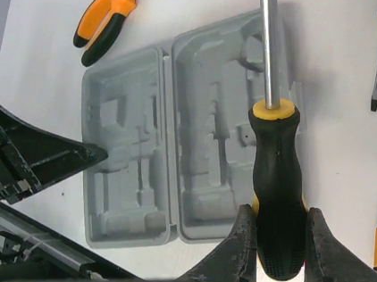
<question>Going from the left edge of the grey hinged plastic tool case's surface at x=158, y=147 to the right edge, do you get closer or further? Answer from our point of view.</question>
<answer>Closer</answer>
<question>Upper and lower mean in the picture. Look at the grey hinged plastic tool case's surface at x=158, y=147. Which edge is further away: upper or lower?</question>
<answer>Upper</answer>
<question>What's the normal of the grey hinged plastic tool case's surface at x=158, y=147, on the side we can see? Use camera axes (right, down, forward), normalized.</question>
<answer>[-0.63, -0.15, -0.77]</answer>
